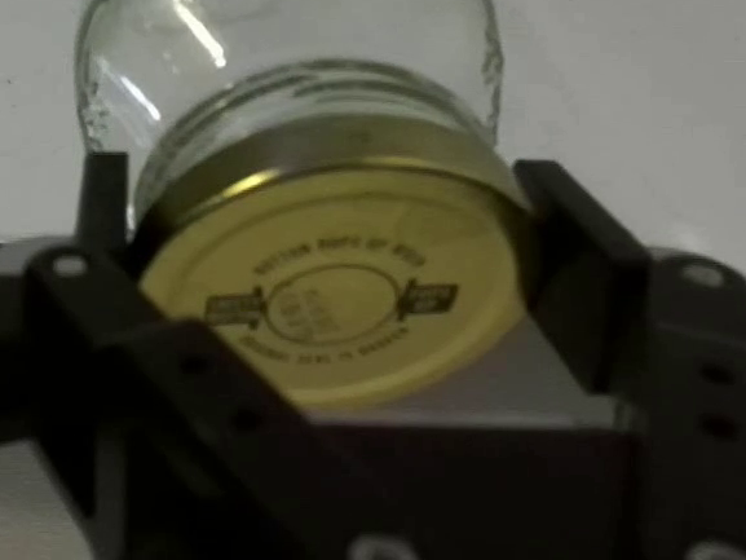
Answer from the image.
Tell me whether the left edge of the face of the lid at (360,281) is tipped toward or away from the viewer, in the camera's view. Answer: toward
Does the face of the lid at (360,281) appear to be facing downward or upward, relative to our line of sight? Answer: down
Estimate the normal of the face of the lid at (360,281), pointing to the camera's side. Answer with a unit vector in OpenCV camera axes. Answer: x=0.22, y=0.76, z=-0.61
